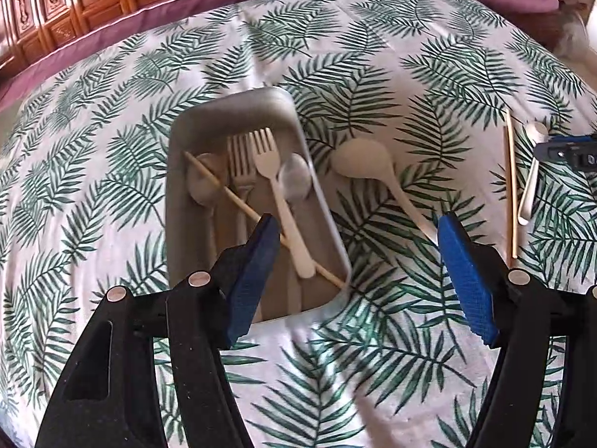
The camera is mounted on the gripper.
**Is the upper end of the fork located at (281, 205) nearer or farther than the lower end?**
farther

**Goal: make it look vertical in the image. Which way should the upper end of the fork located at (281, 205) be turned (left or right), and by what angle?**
turn it 20 deg right

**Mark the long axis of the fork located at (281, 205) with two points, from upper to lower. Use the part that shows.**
(257, 130) and (310, 277)

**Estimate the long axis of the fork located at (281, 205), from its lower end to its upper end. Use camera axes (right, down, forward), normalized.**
(-0.31, -0.82, 0.48)

